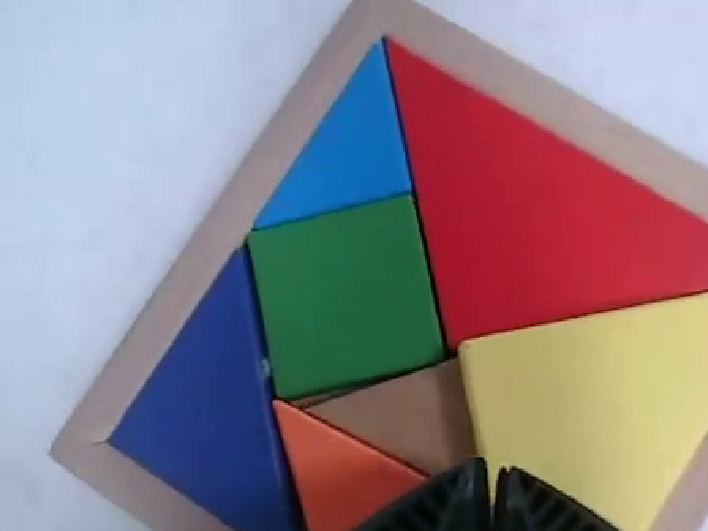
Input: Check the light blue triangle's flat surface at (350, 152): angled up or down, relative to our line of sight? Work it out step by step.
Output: Normal (right, down, forward): x=-0.27, y=-0.22, z=-0.94
Result: up
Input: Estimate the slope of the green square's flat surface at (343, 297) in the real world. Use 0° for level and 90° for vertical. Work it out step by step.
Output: Normal (right, down, forward): x=-0.25, y=-0.22, z=-0.94
Up: x=-0.26, y=-0.22, z=-0.94
Result: 0 degrees
